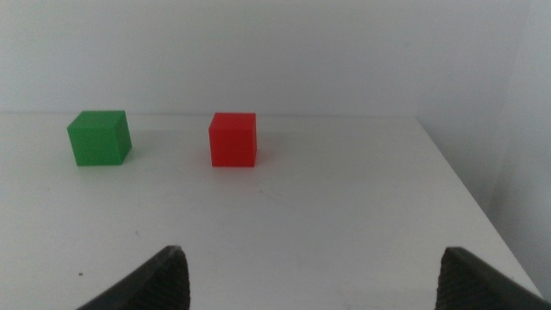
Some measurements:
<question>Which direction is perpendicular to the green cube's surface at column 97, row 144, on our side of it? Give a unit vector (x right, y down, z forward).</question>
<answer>x=0.04, y=0.24, z=-0.97</answer>
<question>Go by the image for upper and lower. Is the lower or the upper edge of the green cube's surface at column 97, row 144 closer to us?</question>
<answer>upper</answer>
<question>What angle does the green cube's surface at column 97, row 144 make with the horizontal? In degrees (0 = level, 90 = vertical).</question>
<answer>74 degrees</answer>
